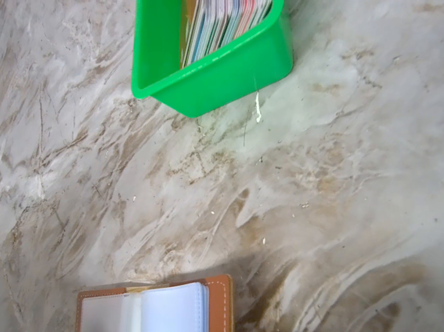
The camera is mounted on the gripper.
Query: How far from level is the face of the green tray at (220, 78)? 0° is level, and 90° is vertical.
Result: 77 deg
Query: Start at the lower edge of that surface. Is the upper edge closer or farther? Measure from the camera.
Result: closer
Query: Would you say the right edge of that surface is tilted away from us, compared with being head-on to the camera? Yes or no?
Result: yes
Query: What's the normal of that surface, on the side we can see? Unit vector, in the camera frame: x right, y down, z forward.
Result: x=0.13, y=0.95, z=-0.28
